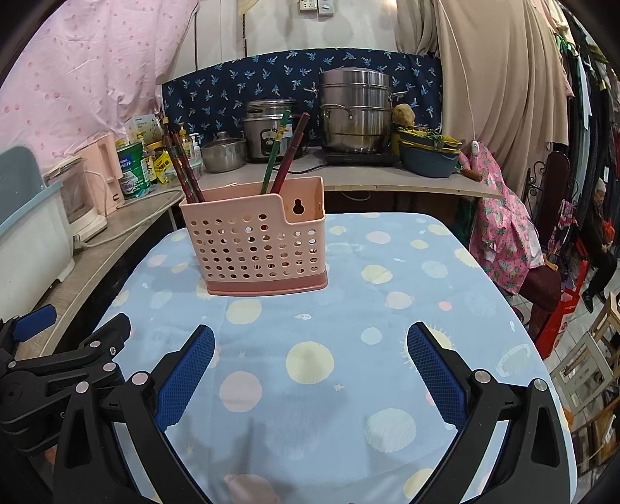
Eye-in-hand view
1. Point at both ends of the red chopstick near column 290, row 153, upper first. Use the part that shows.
column 307, row 112 and column 274, row 194
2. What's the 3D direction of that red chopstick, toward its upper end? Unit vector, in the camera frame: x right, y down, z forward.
x=0.38, y=-0.66, z=-0.65
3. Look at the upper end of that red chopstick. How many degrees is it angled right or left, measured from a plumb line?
right by 25°
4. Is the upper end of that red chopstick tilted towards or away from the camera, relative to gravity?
towards
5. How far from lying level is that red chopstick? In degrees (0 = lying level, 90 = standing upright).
62°
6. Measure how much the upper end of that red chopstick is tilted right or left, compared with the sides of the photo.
right by 22°
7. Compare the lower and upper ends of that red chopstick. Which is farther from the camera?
lower
